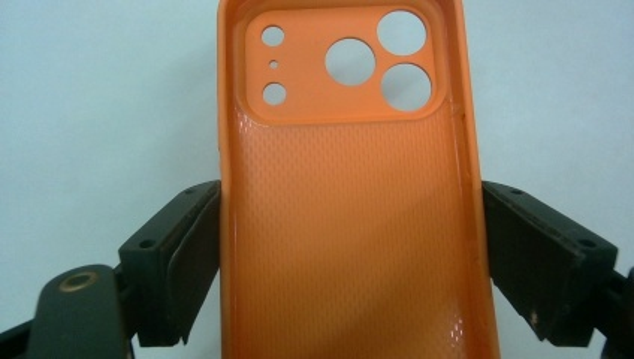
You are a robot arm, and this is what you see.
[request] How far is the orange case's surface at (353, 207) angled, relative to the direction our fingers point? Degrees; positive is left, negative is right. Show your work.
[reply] Normal (right, down, forward): x=-0.02, y=-0.12, z=-0.99
Fingers: x=0.00, y=-0.30, z=0.95
Result: 1
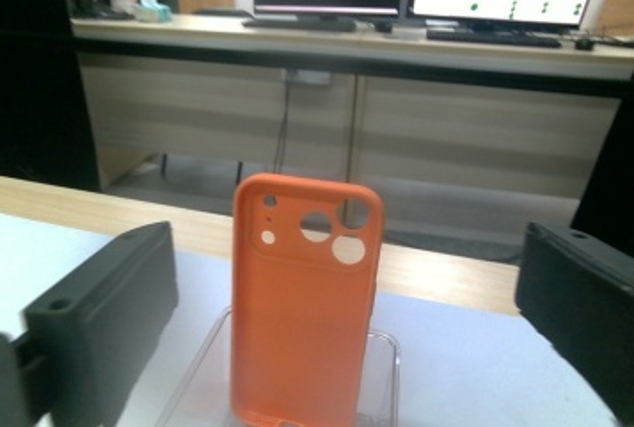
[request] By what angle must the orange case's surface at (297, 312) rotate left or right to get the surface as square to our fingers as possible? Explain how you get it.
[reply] Normal (right, down, forward): x=-0.16, y=0.27, z=-0.95
Fingers: x=-0.02, y=-0.31, z=0.95
Result: Turn it 10 degrees right
